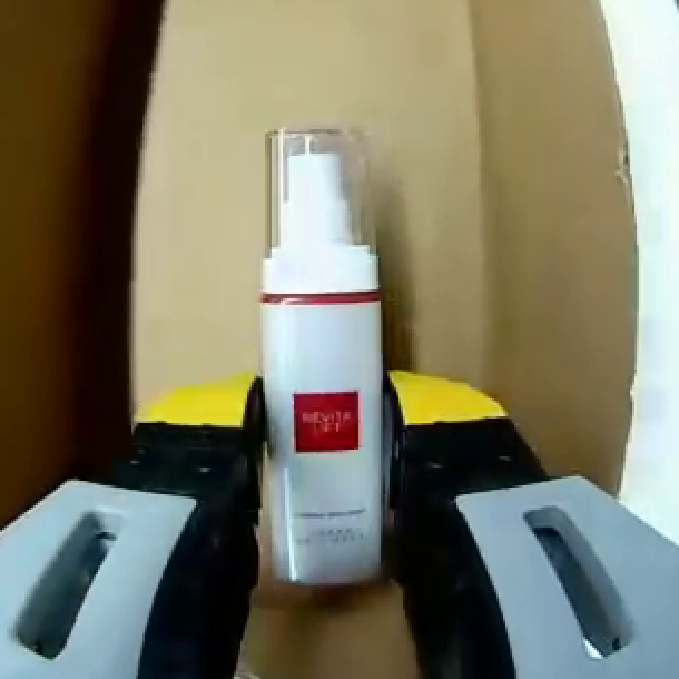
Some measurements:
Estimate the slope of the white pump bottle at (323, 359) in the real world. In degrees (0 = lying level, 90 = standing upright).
6°

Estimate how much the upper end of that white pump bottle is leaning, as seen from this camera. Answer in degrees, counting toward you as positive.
6

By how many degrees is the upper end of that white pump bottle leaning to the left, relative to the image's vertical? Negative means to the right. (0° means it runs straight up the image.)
1

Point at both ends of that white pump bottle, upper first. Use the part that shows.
(318, 129) and (329, 584)

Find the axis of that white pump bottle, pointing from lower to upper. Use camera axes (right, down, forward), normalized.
x=-0.03, y=-1.00, z=-0.04

